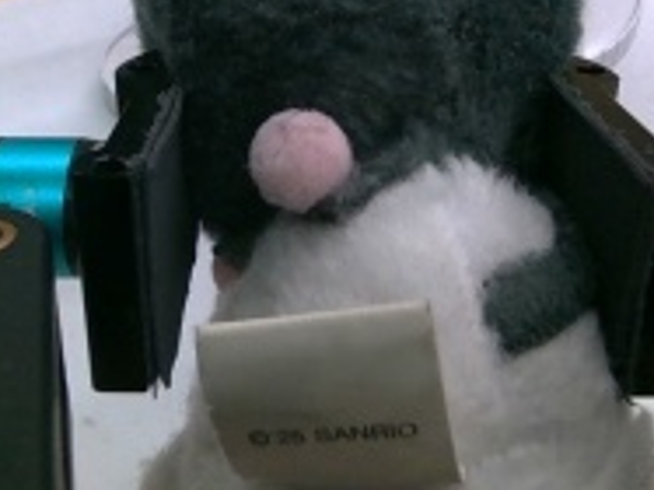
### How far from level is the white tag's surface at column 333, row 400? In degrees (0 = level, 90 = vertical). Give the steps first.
Normal (right, down, forward): [-0.02, 0.39, -0.92]
Up: [-0.03, -0.57, -0.82]
Result: 57 degrees

